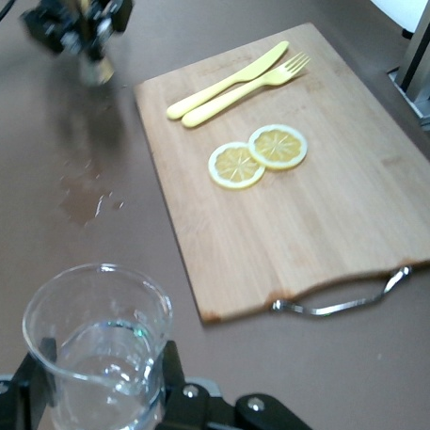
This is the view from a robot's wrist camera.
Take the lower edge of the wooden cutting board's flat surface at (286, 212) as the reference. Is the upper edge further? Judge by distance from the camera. Yes.
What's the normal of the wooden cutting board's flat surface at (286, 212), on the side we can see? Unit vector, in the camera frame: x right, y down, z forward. (-0.07, -0.48, -0.87)
